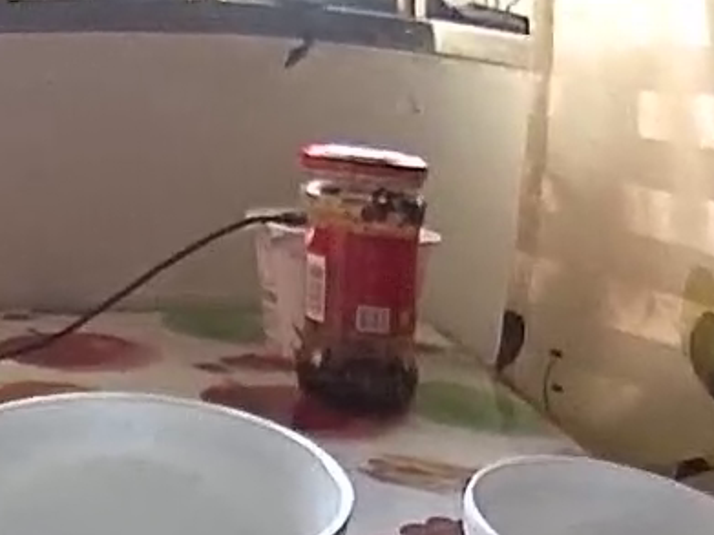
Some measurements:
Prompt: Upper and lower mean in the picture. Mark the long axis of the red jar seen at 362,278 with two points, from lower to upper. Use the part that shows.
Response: 354,412 and 365,146

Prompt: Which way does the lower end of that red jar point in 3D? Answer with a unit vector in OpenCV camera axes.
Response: [-0.08, 0.99, 0.14]

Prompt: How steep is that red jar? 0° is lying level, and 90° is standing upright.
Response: 89 degrees

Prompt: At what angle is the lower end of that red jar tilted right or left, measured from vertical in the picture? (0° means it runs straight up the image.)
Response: left by 3 degrees

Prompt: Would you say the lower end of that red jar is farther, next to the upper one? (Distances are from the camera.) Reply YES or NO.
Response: YES

